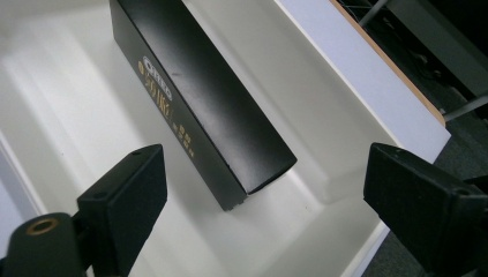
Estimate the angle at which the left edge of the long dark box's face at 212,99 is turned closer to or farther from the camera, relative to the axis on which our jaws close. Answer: closer to the camera by 18 degrees
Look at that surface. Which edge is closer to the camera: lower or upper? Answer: the lower edge
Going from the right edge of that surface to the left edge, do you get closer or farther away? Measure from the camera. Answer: closer
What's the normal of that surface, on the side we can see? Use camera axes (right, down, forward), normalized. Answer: x=0.32, y=-0.39, z=-0.86
